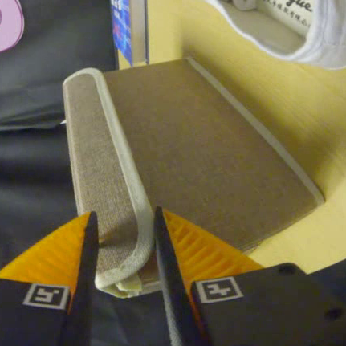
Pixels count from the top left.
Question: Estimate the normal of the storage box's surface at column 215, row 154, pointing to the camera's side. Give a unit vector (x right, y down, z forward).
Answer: x=0.10, y=-0.57, z=-0.81

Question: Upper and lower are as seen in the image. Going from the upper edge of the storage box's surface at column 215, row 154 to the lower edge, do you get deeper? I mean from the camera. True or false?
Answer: False.

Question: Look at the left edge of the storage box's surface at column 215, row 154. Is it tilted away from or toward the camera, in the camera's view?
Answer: Toward.

